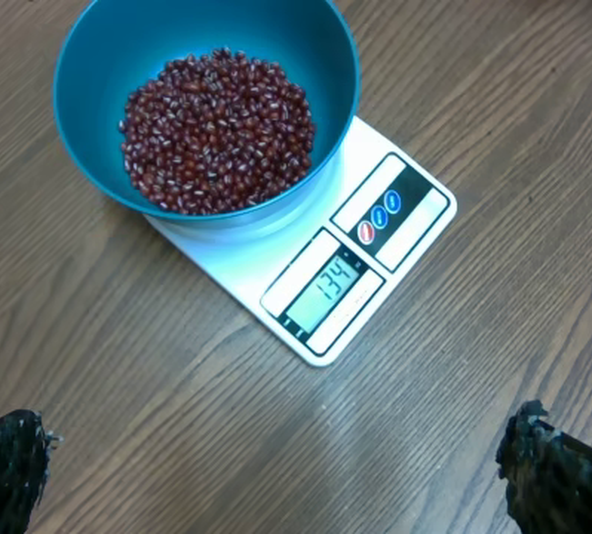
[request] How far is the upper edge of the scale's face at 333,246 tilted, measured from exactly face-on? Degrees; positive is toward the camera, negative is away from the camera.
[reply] -13
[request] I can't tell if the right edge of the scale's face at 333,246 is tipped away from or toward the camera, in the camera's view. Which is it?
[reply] away from the camera
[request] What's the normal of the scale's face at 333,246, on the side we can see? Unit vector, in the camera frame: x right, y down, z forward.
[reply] [0.07, -0.18, -0.98]
